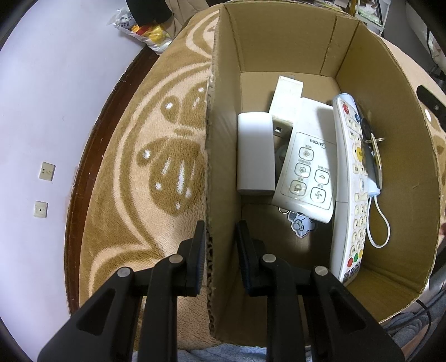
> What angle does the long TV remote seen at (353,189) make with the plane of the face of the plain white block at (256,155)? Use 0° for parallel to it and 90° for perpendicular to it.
9 deg.
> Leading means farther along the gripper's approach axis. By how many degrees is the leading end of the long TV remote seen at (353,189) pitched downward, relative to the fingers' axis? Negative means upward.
-74
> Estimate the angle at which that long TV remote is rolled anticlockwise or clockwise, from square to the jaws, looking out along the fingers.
0 deg.
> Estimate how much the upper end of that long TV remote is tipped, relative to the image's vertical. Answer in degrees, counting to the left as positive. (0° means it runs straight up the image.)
-1
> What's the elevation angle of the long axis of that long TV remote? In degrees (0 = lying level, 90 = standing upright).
10 deg.
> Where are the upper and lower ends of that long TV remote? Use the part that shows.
(341,94) and (339,284)
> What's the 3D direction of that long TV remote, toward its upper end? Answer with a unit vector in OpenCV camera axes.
[0.00, -1.00, 0.02]
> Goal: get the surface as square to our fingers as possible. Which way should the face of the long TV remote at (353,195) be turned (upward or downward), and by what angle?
Turn it downward by 17 deg.
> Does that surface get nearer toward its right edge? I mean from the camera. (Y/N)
N
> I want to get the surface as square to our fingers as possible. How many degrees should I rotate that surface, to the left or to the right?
Turn it to the left by 10 deg.
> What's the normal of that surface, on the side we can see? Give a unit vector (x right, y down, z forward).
[0.18, -0.04, -0.98]
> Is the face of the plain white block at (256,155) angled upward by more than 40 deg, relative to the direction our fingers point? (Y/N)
N
